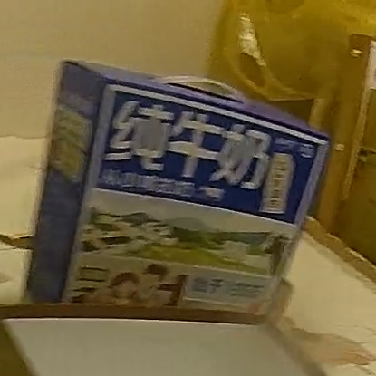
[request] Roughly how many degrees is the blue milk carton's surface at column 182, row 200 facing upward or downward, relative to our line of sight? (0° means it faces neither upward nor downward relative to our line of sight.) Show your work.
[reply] Normal (right, down, forward): [0.45, 0.33, -0.83]
Result: 23° down
